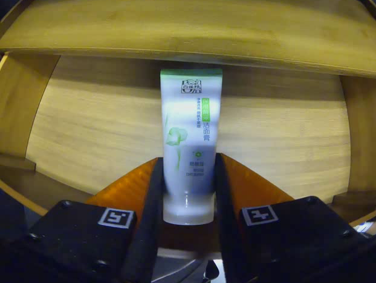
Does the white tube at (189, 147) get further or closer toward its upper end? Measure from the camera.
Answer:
Closer.
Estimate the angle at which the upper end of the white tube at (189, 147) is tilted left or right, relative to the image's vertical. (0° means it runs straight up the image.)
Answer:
Right by 4 degrees.
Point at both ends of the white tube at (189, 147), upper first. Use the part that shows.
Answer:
(194, 67) and (183, 224)
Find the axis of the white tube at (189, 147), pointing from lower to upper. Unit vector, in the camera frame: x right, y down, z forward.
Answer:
(0.06, -0.99, -0.12)
